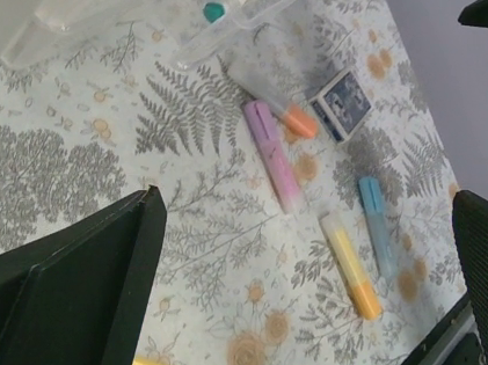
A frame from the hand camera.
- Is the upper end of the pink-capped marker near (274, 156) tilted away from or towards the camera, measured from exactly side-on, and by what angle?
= 2 degrees towards
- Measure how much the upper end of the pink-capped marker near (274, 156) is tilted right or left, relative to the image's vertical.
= 21 degrees left
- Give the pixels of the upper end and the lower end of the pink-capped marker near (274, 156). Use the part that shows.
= (253, 101) and (296, 211)
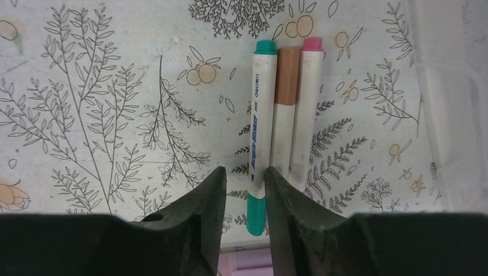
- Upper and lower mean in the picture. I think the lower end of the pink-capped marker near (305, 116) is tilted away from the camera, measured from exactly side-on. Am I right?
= Yes
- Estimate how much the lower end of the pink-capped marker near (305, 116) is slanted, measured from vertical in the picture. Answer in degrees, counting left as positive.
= 6
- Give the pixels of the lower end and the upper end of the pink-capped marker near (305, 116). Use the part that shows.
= (296, 191) and (313, 37)
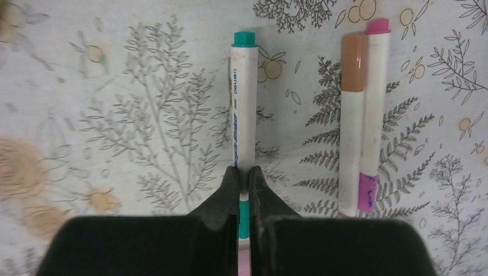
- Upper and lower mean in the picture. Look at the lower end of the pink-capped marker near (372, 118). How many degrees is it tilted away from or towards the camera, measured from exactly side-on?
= 19 degrees away
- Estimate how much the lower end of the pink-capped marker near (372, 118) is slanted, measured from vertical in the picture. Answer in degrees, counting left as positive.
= 5
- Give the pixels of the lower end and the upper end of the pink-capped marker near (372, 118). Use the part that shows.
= (364, 211) and (380, 18)
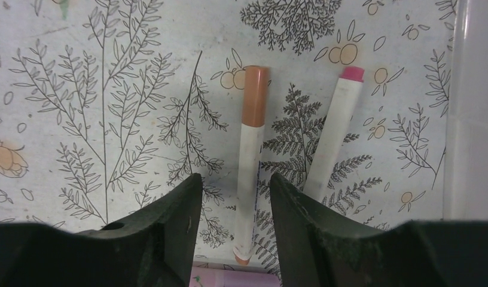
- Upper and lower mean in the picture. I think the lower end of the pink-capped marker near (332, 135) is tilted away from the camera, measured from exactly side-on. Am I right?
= Yes
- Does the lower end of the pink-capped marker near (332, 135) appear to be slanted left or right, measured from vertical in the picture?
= Left
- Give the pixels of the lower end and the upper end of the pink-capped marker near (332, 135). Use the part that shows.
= (310, 198) and (356, 66)
